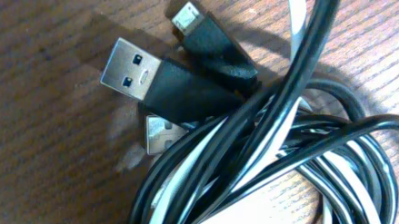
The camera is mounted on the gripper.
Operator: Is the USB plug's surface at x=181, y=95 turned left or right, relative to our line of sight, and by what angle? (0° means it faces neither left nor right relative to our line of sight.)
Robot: 15° right
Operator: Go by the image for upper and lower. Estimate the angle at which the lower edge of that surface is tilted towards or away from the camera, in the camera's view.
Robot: 7° away
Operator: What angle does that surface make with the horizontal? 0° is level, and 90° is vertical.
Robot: 6°
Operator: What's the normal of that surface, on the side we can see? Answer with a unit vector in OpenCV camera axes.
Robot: (0.31, 0.18, -0.94)
